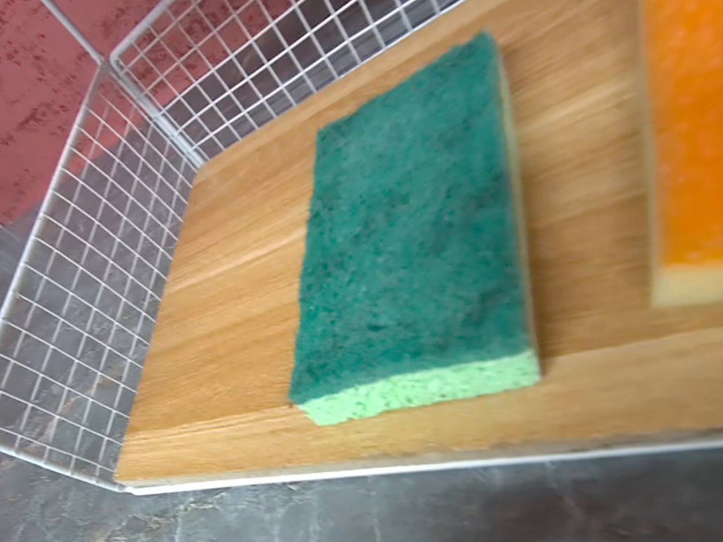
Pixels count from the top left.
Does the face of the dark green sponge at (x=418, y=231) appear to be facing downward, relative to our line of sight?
no
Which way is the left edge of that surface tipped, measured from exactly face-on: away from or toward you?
away from me
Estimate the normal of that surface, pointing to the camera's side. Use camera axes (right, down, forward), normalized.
(-0.50, -0.55, -0.67)
